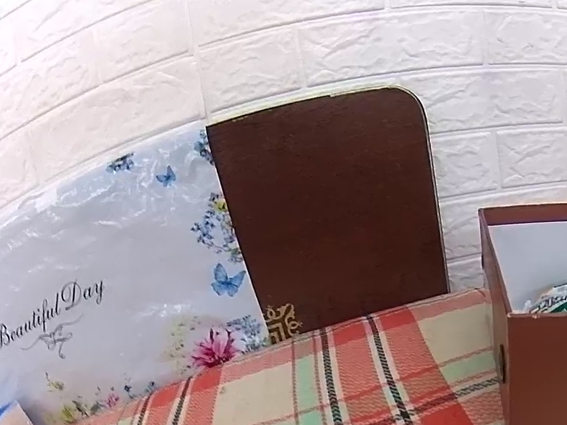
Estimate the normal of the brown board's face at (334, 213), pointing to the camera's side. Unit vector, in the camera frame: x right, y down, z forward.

(0.01, 0.13, -0.99)

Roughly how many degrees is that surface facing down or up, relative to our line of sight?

down by 8°

